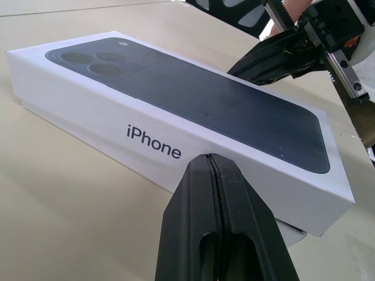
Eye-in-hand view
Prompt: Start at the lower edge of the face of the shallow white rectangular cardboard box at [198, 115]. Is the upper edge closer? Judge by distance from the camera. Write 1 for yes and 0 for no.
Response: 0

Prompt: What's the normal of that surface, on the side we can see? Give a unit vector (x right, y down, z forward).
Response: [0.26, -0.80, -0.55]

